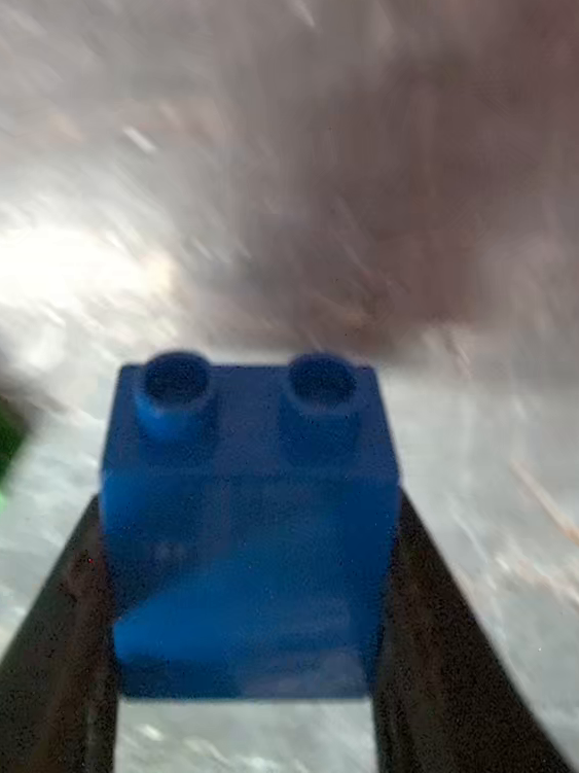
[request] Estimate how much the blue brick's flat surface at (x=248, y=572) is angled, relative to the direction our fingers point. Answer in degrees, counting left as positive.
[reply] 2
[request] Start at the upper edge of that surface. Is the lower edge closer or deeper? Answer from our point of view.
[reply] Deeper.
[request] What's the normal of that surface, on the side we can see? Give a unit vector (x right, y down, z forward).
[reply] x=0.04, y=0.61, z=-0.79
